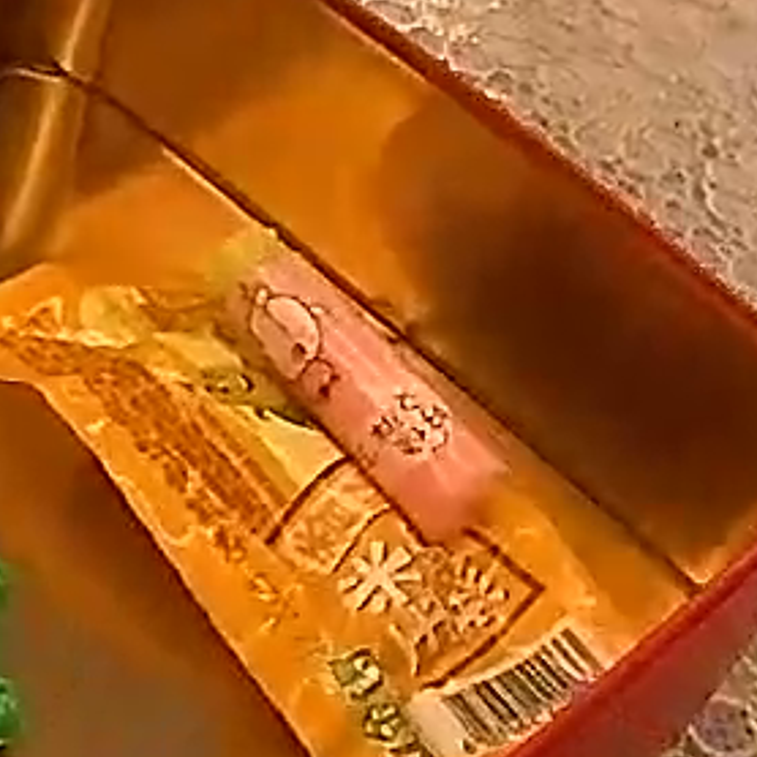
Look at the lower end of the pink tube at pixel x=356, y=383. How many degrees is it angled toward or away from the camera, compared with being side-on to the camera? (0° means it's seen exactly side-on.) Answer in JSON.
{"direction": "toward", "degrees": 22}
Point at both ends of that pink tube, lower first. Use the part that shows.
x=480, y=519 and x=230, y=248
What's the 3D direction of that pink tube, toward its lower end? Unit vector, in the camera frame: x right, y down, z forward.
(0.63, 0.68, -0.37)
